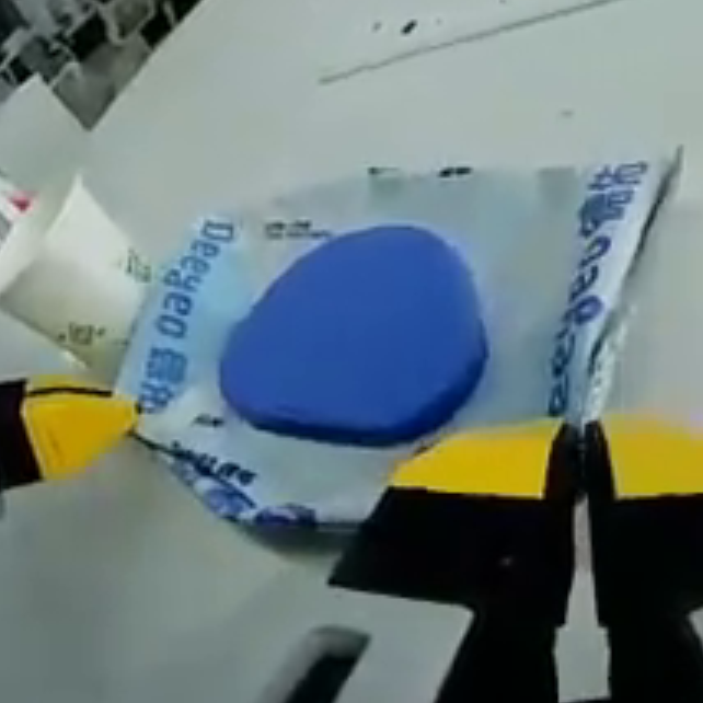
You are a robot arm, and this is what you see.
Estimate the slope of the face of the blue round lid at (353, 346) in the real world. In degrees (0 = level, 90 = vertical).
2 degrees
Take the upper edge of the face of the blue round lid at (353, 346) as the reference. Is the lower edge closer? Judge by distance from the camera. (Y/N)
Y
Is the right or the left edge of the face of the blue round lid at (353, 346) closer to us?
right
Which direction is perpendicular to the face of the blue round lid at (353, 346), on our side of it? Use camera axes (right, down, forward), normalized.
(-0.60, -0.48, -0.63)
